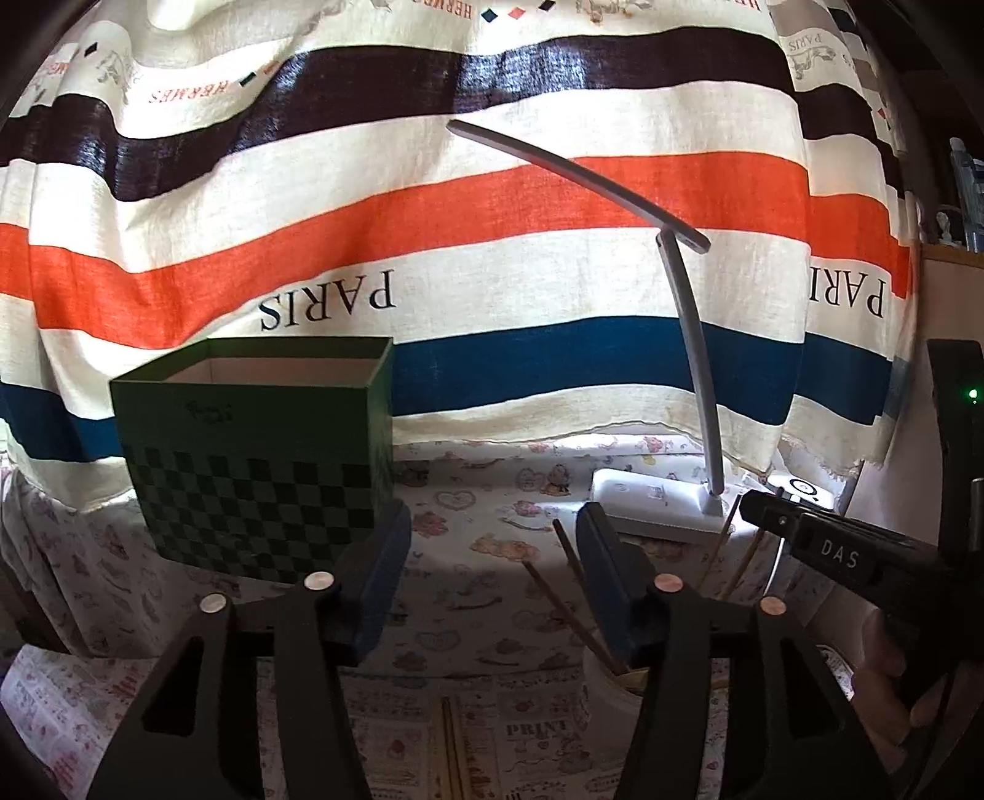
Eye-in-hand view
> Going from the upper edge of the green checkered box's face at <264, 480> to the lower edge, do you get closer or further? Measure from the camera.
further
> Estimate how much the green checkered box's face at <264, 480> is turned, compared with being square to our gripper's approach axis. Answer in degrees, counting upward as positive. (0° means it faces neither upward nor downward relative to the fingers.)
-5
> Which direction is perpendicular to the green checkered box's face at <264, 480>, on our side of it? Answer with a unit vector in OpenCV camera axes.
(0.16, 0.32, -0.93)
